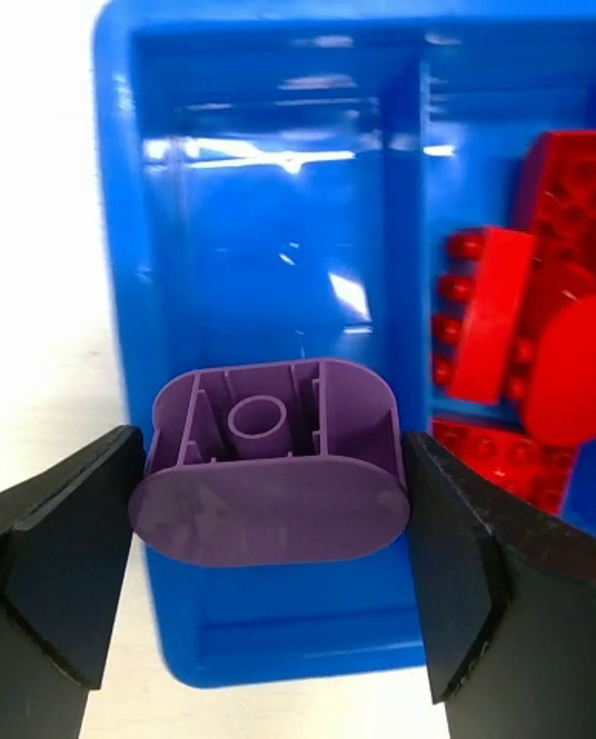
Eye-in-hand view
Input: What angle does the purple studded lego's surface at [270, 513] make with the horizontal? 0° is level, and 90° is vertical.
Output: 23°.
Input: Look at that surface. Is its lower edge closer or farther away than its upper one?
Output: Farther away.
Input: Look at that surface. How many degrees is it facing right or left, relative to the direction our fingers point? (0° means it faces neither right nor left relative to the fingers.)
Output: Left by 1°.
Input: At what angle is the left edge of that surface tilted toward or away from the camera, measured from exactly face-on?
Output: Away by 5°.
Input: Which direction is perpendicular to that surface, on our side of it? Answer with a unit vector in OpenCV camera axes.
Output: (-0.02, 0.57, -0.82)
